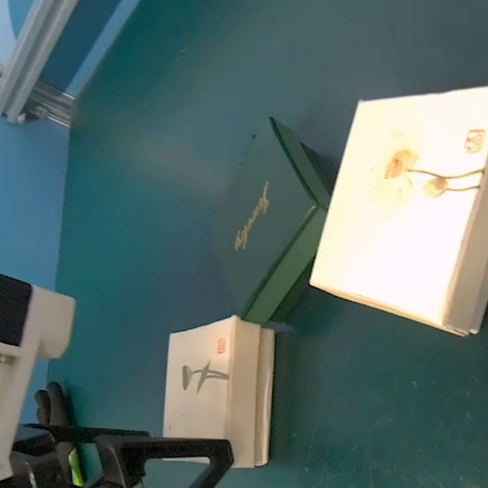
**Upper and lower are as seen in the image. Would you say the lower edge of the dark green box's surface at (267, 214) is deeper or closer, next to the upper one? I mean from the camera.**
closer

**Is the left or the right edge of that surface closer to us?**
the right edge

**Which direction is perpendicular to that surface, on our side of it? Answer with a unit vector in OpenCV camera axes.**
x=-0.81, y=-0.28, z=-0.51

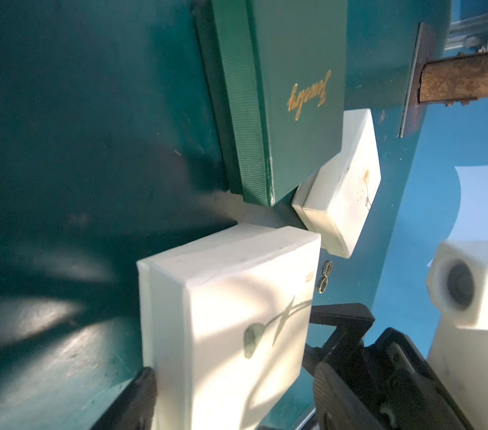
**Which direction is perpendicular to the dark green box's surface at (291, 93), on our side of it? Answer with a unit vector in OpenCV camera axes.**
x=0.73, y=0.22, z=-0.65

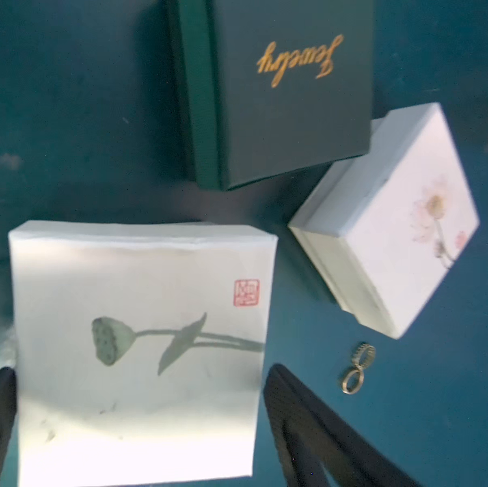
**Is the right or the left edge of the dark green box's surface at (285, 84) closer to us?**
the left edge

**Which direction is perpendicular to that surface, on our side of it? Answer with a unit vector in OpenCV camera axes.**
x=0.65, y=0.17, z=-0.74

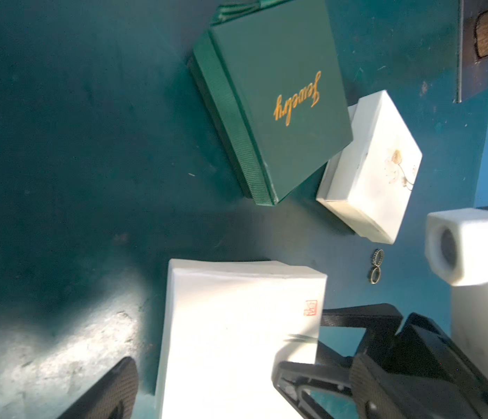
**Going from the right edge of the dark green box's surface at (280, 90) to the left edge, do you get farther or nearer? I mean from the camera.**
nearer

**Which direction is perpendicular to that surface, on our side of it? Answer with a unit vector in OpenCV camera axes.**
x=0.55, y=0.11, z=-0.83

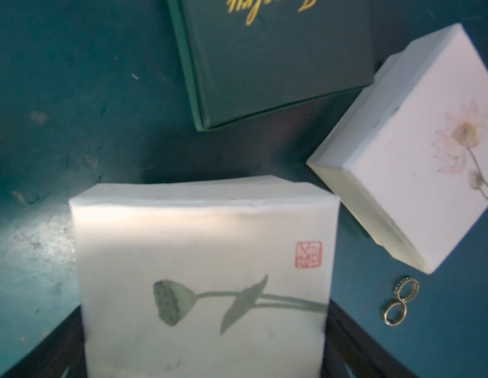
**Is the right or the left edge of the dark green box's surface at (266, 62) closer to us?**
the left edge

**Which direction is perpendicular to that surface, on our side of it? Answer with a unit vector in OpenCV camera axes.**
x=0.37, y=0.16, z=-0.91

